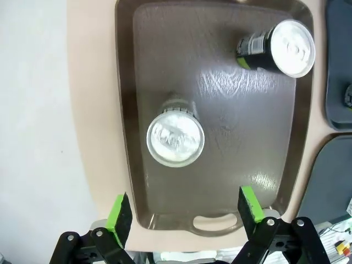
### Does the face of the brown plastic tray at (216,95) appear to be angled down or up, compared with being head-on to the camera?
down

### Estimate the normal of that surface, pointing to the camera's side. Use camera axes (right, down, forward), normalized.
(0.01, 0.33, -0.95)

